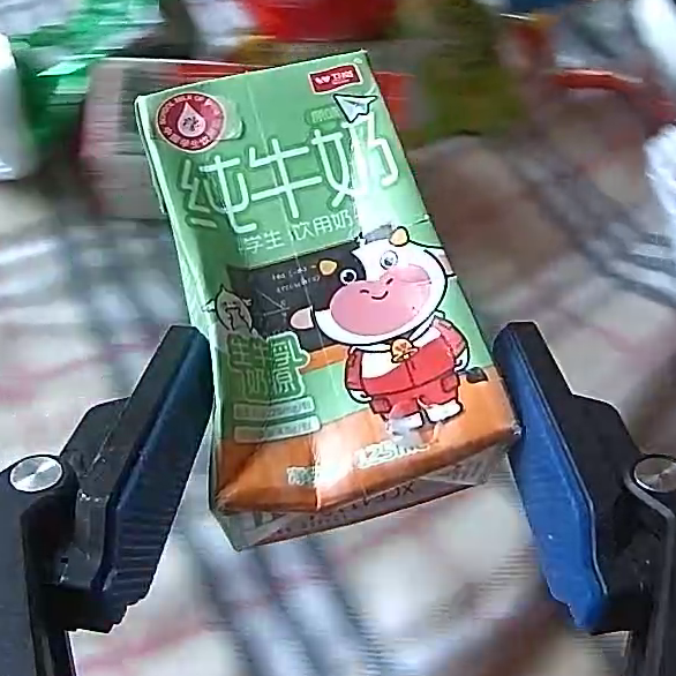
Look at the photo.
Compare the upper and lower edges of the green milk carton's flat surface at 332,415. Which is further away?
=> upper
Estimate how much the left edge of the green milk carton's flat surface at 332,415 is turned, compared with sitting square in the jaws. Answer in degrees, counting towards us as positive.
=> 0
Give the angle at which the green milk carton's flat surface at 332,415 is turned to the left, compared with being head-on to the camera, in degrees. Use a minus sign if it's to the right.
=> 0
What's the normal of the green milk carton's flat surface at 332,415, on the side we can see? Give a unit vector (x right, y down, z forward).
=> x=0.00, y=-0.37, z=-0.93
